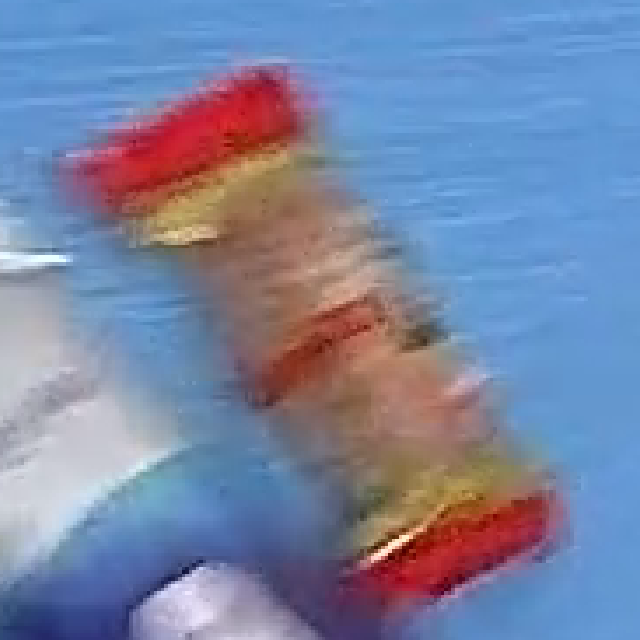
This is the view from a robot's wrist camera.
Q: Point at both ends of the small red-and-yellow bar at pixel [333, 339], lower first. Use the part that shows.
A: [491, 589] and [173, 89]
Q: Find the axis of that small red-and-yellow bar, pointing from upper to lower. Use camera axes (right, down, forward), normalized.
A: (0.50, 0.78, -0.37)
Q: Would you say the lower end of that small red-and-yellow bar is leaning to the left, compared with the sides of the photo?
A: No.
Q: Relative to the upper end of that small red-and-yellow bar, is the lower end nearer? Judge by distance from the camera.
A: Yes.
